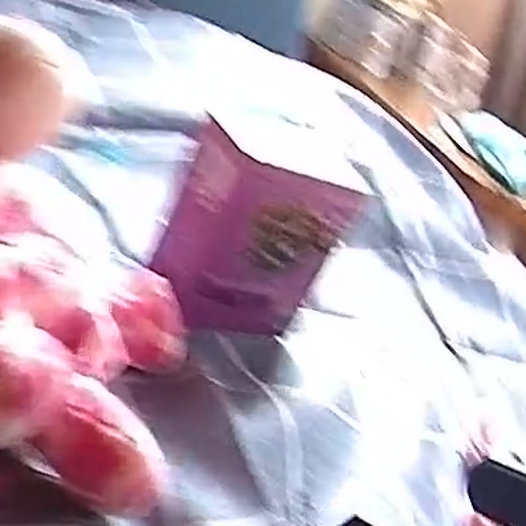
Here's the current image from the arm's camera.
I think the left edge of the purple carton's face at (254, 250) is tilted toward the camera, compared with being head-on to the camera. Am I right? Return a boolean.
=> true
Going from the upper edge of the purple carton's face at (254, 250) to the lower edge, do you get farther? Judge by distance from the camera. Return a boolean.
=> true
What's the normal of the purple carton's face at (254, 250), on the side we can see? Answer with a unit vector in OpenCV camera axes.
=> x=0.43, y=0.60, z=-0.67
